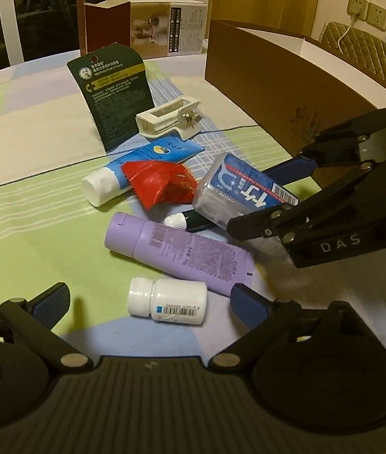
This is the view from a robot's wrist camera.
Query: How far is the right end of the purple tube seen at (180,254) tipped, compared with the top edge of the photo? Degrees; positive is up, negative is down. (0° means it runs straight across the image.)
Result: -20
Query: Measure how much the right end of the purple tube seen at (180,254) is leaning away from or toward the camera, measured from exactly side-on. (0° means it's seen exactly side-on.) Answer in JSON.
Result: {"direction": "away", "degrees": 11}
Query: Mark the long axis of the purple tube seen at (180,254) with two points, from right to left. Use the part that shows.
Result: (252,279) and (108,227)
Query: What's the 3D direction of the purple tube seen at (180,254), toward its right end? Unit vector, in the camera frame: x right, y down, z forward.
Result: (0.92, 0.35, 0.18)
